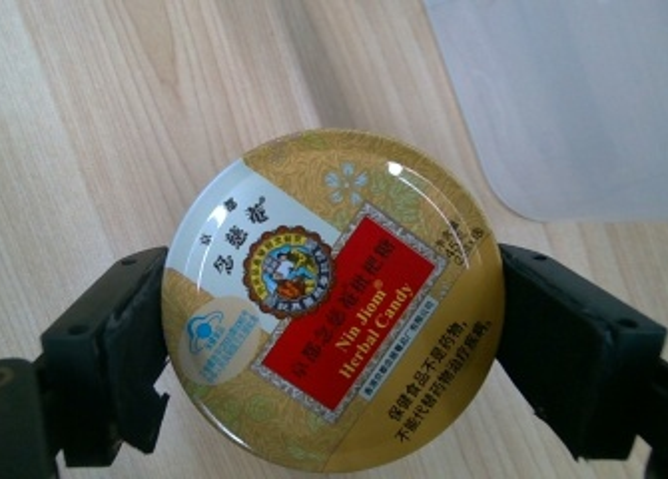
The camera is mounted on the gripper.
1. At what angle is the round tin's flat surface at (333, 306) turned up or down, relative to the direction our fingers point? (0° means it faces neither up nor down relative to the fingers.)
12° up
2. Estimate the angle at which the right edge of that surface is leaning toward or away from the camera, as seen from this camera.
7° away
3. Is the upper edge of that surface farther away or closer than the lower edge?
Closer
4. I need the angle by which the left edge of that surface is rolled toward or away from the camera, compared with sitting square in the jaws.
1° toward
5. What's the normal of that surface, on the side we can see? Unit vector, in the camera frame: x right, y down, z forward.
[0.12, 0.09, -0.99]
